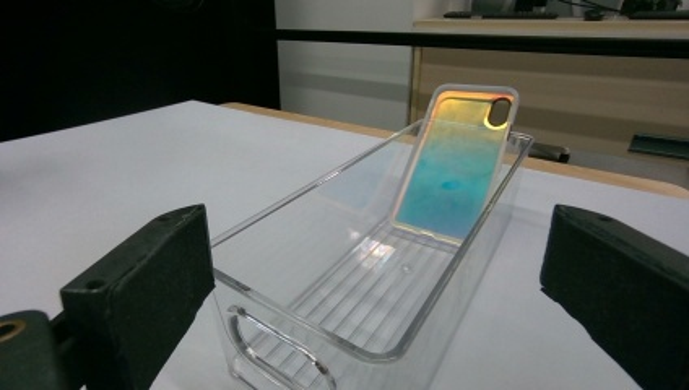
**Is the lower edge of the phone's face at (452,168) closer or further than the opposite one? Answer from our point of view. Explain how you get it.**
Normal (right, down, forward): (-0.36, -0.39, -0.85)
Result: closer

